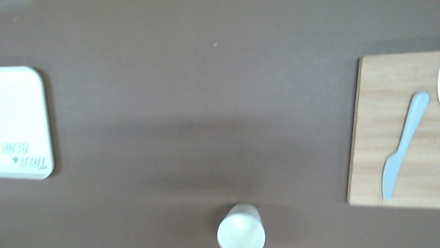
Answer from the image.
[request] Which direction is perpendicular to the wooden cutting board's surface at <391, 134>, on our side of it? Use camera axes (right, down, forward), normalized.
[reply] x=-0.16, y=0.07, z=-0.98
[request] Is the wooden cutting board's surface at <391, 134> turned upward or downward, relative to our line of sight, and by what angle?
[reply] 7 deg down
